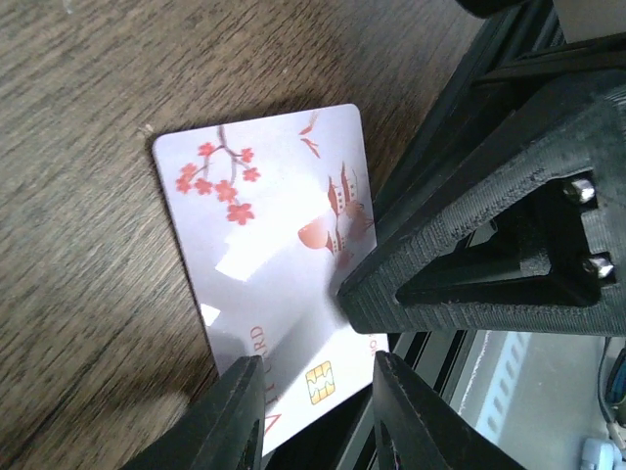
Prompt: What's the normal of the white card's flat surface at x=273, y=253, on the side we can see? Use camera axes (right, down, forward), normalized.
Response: [0.56, 0.14, -0.82]

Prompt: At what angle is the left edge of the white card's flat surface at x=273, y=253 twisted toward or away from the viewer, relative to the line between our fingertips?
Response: 35° toward the viewer.

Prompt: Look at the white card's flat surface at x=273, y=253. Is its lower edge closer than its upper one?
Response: No.

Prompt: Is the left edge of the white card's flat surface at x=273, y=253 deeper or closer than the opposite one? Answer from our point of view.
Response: Closer.

